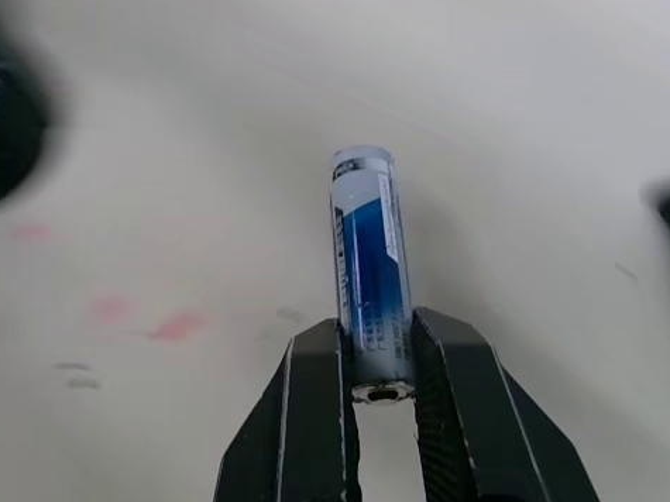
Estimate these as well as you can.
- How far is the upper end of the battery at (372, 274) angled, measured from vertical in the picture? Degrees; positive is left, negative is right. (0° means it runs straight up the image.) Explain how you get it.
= Ends: upper (355, 146); lower (389, 401)
Result: 8
